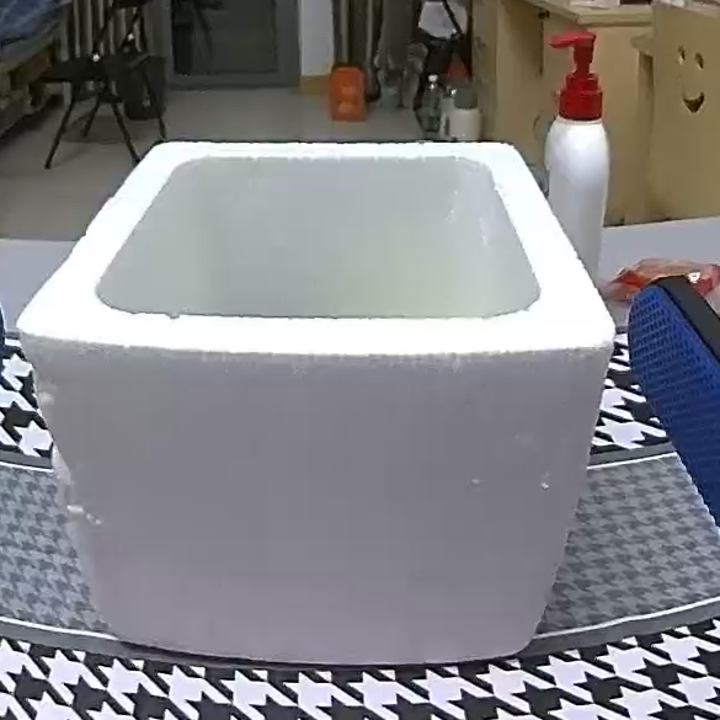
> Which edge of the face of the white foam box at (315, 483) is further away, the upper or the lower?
Lower.
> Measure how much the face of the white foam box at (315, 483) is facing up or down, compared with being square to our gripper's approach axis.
3° up.
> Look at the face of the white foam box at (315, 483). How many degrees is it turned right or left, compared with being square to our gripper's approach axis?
4° left.
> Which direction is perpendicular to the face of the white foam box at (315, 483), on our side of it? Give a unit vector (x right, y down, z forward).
x=-0.01, y=0.57, z=-0.82
